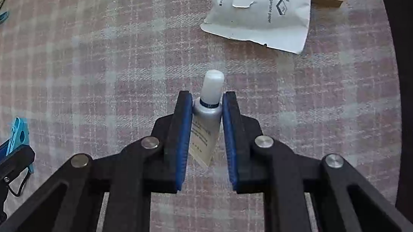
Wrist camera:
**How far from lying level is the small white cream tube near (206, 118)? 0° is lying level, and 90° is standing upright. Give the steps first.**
Ends: upper (215, 69); lower (198, 167)
Axis, lower to upper (right, down, forward): (0.13, -0.82, -0.56)
Up: (-0.25, 0.11, -0.96)
Result: 24 deg

